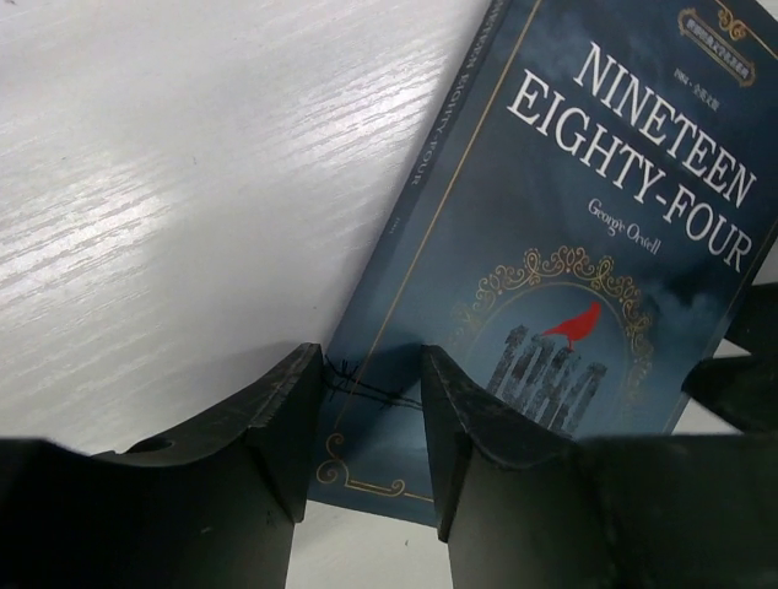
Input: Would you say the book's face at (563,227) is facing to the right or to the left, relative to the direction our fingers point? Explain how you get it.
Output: Normal (right, down, forward): (0.27, 0.19, -0.94)
Fingers: (0.00, -0.77, 0.64)
Result: To the right
